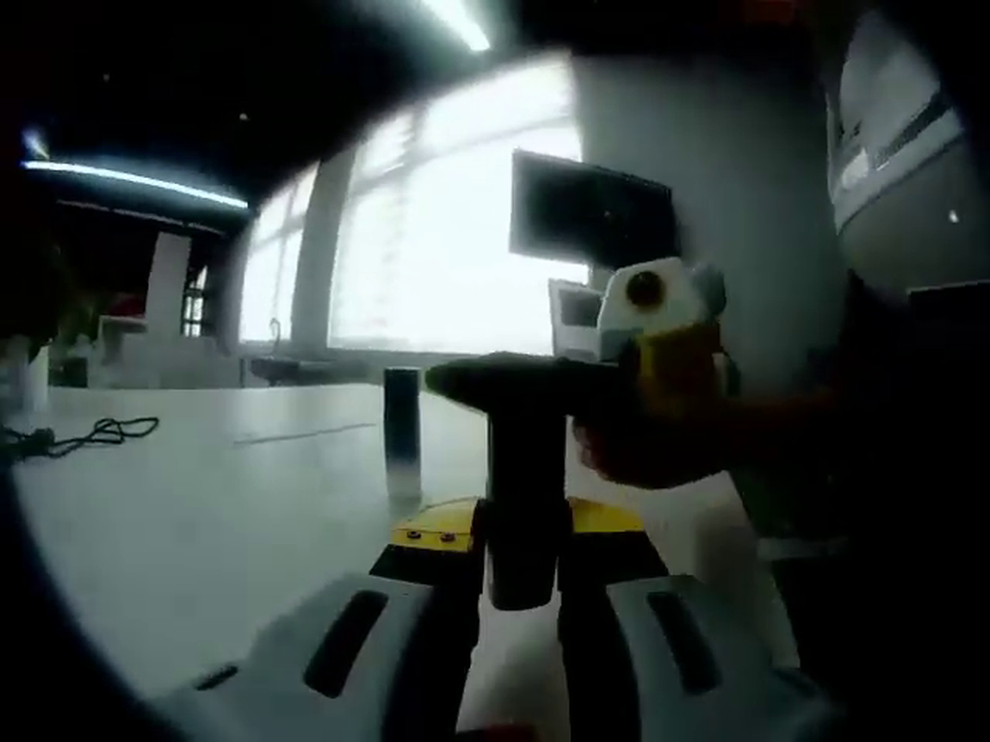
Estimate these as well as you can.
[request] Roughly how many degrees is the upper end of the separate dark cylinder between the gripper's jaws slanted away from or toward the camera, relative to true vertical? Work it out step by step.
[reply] Ends: upper (527, 413); lower (522, 610)
Axis, lower to upper (right, down, forward): (0.01, -1.00, 0.04)
Up: (0.02, -1.00, -0.06)
Result: Away by 6 degrees.
